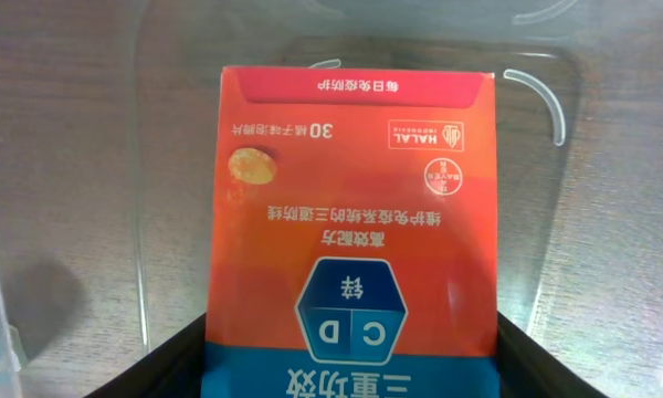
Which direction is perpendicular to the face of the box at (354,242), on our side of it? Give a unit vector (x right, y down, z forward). (-0.03, -0.12, -0.99)
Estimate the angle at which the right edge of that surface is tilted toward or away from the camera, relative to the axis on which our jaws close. Toward the camera by 1 degree
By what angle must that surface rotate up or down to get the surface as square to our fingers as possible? Turn it down by 32 degrees
